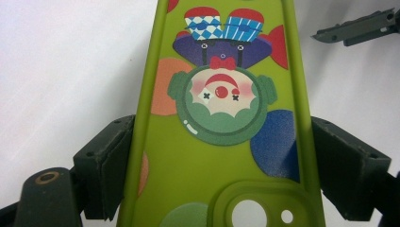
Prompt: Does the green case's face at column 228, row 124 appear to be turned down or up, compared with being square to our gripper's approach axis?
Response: up

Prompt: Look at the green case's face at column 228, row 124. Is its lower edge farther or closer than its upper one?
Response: closer

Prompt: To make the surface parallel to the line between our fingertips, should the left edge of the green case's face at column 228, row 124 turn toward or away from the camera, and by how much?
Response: turn it toward the camera by 1 degree

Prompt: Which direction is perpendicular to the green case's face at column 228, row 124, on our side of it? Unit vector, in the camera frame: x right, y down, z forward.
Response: [-0.02, -0.29, -0.96]

